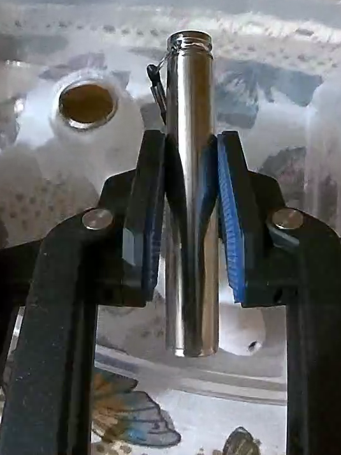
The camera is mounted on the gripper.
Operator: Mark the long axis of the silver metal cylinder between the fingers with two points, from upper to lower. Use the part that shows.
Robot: [187, 30] and [192, 356]
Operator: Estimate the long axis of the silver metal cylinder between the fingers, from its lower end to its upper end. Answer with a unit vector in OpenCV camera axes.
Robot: x=0.00, y=-1.00, z=0.09
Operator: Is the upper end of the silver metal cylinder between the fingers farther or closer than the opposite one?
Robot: farther
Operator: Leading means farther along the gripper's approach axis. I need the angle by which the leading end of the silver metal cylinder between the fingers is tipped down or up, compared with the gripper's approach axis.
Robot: 44° up
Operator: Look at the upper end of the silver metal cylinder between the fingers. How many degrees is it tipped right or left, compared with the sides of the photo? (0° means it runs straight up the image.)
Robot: 1° left
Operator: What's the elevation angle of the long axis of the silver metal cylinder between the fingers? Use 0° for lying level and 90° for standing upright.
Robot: 16°
